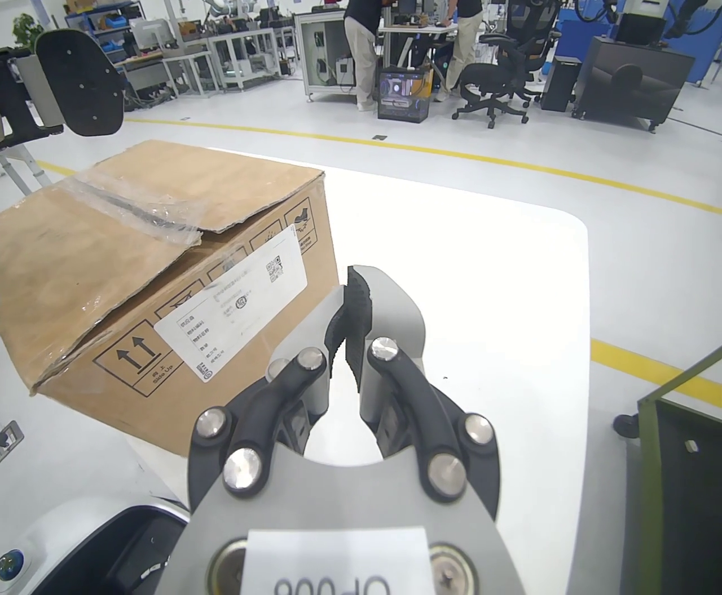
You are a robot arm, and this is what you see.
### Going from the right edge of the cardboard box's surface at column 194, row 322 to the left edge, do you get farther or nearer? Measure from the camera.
Nearer.

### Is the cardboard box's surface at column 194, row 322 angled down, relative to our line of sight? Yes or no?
Yes.

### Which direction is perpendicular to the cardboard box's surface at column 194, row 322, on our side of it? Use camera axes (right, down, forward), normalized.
(0.84, 0.37, -0.39)

